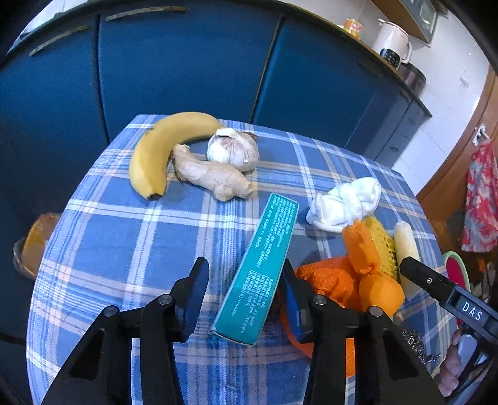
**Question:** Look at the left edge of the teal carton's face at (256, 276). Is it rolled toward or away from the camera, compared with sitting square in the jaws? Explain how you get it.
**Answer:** Normal (right, down, forward): (0.19, -0.65, -0.74)
Line between the fingertips: (1.00, 0.01, 0.04)
Result: toward the camera

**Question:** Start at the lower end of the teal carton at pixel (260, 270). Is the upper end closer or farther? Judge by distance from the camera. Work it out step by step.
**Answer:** Ends: upper (285, 196); lower (233, 341)
Axis, lower to upper (right, down, forward): (0.33, -0.66, 0.67)
Result: farther

